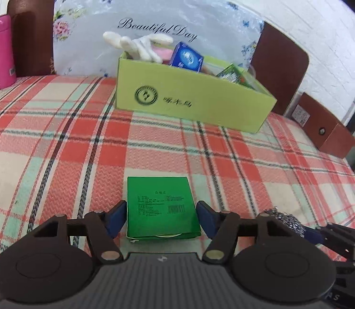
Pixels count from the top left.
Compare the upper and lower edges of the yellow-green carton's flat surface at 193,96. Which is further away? Lower
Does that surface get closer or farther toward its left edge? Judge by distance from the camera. Closer
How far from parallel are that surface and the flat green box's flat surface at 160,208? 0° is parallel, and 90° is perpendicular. 89 deg
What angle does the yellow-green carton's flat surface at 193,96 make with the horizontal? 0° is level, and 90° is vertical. 88 deg
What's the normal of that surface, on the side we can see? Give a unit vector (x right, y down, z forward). x=0.08, y=0.75, z=-0.66
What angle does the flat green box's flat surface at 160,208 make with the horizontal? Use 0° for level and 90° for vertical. 7 deg
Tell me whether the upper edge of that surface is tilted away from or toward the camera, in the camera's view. Away
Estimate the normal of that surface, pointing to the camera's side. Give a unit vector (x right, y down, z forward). x=0.16, y=-0.68, z=-0.72
